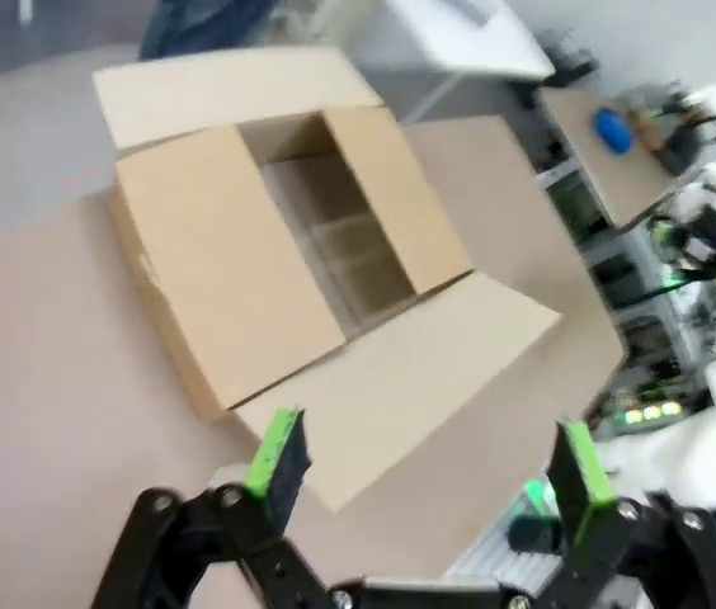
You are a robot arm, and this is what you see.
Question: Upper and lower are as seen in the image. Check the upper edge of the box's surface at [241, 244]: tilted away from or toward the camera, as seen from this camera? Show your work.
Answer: Normal (right, down, forward): (0.45, -0.29, -0.85)
Result: Away.

